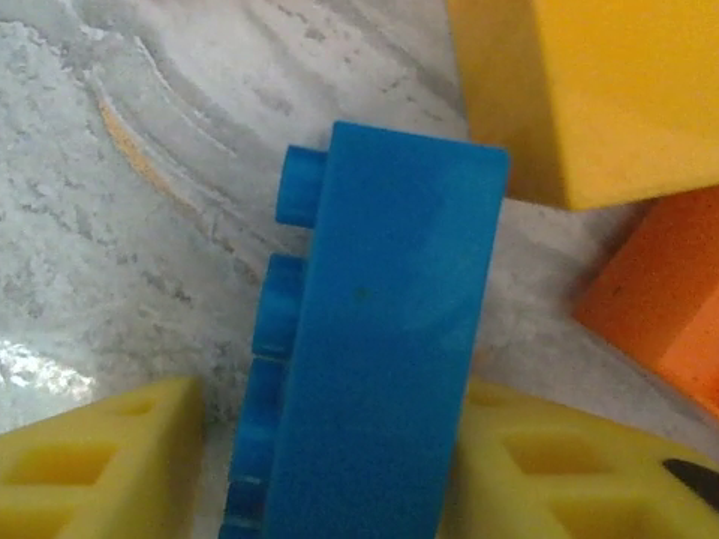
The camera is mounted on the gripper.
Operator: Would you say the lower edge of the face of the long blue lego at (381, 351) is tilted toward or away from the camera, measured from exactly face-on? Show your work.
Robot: Normal (right, down, forward): (0.08, 0.21, -0.97)
Result: Away from the camera.
